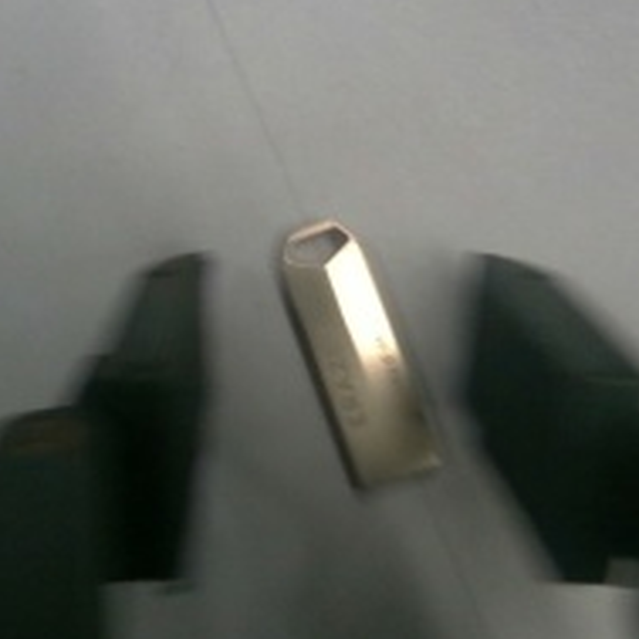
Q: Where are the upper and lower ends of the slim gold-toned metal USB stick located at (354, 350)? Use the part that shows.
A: (311, 224) and (399, 482)
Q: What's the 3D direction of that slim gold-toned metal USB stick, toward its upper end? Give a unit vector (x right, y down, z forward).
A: [-0.32, -0.95, 0.06]
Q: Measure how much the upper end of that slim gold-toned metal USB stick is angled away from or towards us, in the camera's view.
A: 0°.
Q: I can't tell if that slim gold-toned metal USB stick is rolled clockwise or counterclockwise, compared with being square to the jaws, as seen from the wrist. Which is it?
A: CCW.
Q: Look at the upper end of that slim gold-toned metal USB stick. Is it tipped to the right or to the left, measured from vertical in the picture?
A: Left.
